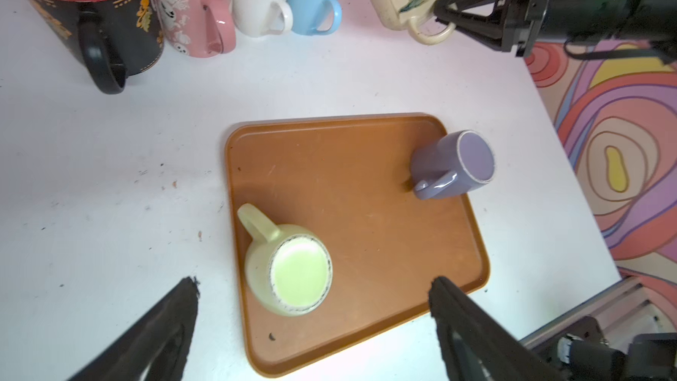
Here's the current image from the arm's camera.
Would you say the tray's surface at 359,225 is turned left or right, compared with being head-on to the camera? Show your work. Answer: Normal (right, down, forward): x=0.41, y=-0.18, z=-0.89
Result: right
